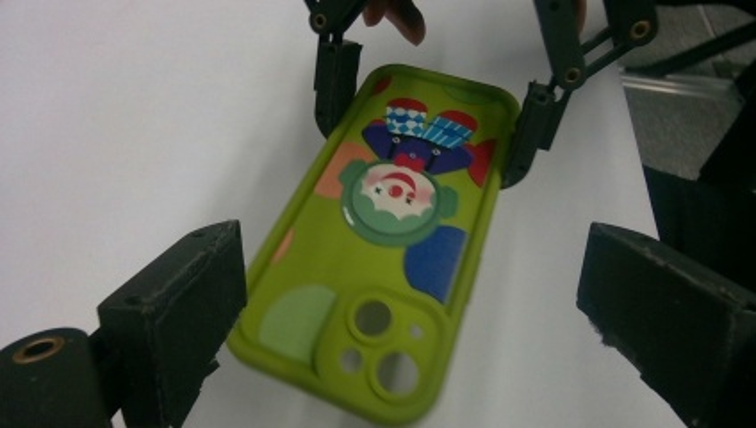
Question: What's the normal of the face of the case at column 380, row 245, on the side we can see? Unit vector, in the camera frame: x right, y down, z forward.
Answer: [-0.06, -0.48, -0.88]

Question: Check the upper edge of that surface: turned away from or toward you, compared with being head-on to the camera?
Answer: Away.

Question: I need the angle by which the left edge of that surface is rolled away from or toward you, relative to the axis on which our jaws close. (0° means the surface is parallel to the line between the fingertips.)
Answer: Away by 3°.

